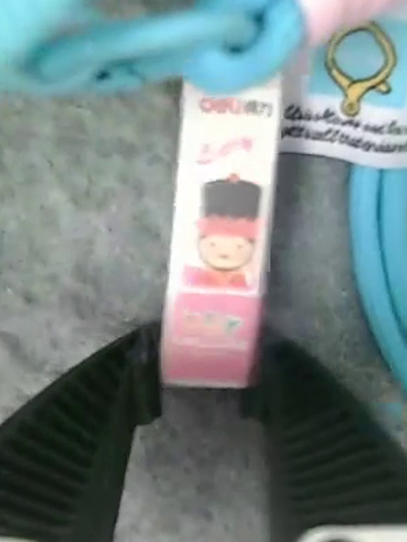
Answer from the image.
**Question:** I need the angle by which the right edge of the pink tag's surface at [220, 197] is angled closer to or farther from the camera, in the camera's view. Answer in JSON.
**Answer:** {"direction": "farther", "degrees": 2}

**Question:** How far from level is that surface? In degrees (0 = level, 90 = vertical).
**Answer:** 4 degrees.

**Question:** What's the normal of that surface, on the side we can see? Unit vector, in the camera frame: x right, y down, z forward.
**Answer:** [0.01, 0.23, -0.97]

